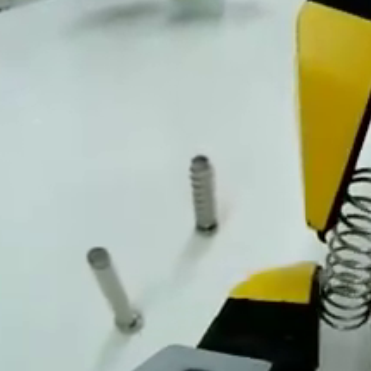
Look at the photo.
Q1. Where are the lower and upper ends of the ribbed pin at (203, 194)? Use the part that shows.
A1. (207, 232) and (200, 156)

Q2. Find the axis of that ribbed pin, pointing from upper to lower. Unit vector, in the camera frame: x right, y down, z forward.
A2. (0.07, 0.76, 0.64)

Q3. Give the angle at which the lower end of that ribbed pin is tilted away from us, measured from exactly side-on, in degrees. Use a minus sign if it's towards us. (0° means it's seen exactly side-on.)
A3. 42

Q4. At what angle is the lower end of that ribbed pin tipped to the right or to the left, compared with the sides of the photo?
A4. right by 5°

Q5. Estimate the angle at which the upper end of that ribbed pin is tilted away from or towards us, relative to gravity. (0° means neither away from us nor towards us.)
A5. towards by 2°

